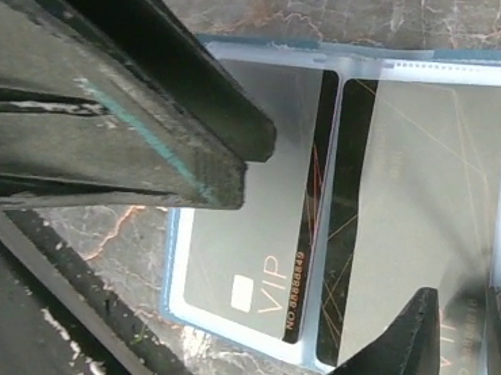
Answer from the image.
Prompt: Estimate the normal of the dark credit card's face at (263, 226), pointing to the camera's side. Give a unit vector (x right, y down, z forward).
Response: x=-0.78, y=-0.07, z=-0.62

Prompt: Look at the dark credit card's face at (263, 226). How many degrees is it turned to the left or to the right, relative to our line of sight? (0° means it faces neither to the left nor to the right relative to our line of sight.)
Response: left by 50°

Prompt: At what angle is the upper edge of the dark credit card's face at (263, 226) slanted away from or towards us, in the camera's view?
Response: away by 2°

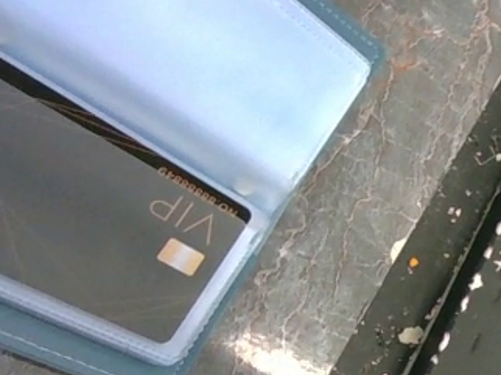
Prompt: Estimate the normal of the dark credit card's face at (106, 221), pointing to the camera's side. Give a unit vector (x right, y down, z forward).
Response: x=0.32, y=-0.23, z=-0.92

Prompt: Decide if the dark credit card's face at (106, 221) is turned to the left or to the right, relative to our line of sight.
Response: right

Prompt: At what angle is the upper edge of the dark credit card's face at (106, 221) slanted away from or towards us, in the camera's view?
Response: away by 11°

